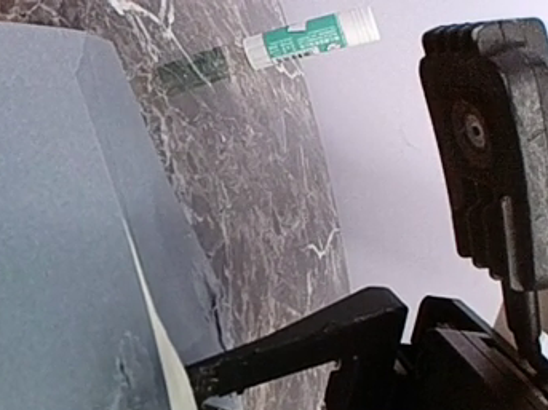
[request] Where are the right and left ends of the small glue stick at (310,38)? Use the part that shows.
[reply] (376,25) and (245,54)
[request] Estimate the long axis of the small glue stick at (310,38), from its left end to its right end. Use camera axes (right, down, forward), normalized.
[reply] (0.96, -0.17, -0.24)
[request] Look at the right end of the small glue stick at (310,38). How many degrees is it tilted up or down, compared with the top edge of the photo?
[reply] Up by 12°.
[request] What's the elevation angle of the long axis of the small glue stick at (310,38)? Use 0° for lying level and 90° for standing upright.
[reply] 88°.
